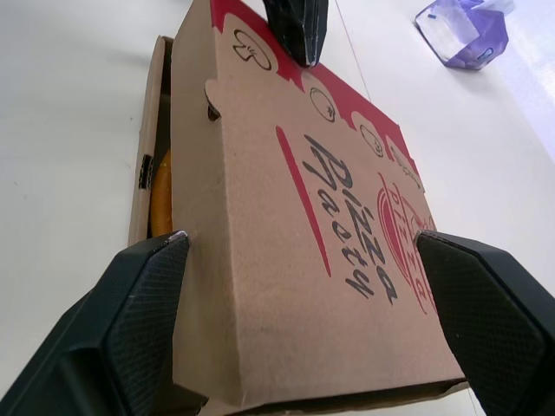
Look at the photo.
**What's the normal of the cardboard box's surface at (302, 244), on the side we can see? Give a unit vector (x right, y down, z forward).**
[0.70, -0.42, -0.58]

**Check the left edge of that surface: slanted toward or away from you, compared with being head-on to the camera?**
Toward.

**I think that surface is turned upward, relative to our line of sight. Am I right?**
Yep.

